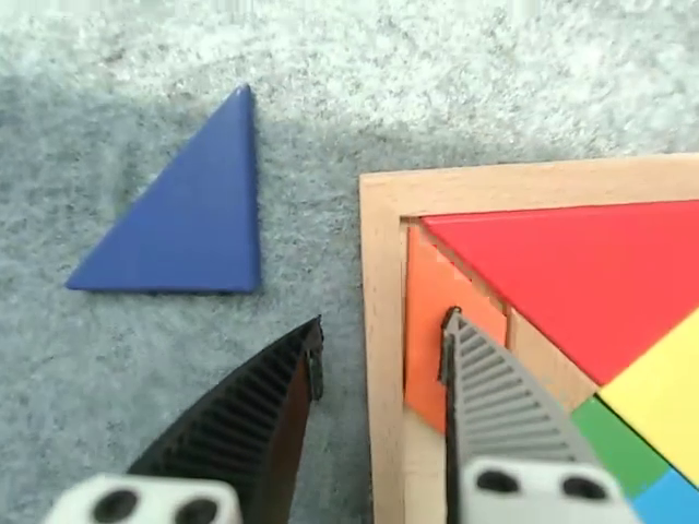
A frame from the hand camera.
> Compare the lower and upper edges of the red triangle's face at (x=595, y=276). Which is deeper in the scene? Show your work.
Normal (right, down, forward): x=0.02, y=0.30, z=-0.95
Result: the lower edge
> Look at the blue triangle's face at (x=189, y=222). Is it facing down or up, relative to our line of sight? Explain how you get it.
Normal (right, down, forward): x=0.02, y=0.32, z=-0.95
Result: down
